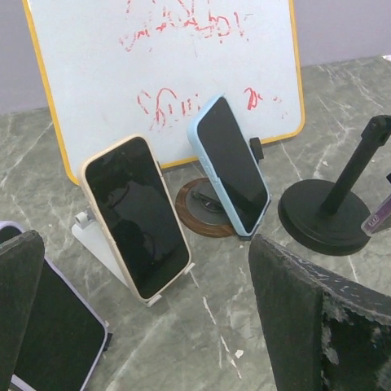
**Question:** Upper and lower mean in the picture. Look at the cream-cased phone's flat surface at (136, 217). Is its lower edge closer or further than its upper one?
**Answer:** Further.

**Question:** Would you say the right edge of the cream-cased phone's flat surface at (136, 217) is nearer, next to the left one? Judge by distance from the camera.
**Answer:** Nope.

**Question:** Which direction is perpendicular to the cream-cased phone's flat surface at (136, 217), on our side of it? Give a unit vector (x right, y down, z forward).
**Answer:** [0.70, 0.10, -0.70]

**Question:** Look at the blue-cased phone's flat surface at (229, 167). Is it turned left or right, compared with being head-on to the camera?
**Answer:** Right.

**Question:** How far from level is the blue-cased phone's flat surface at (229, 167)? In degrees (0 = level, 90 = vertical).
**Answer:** 55 deg.

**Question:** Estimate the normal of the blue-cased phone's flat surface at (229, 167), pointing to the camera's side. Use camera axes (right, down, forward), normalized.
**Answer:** [0.78, -0.03, -0.62]

